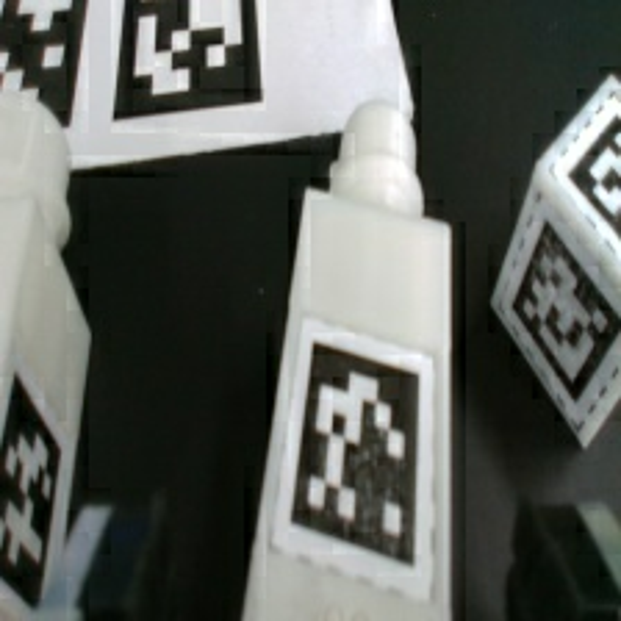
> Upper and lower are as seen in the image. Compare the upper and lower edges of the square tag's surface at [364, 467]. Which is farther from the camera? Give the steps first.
Normal (right, down, forward): (0.02, -0.58, -0.82)
Result: upper
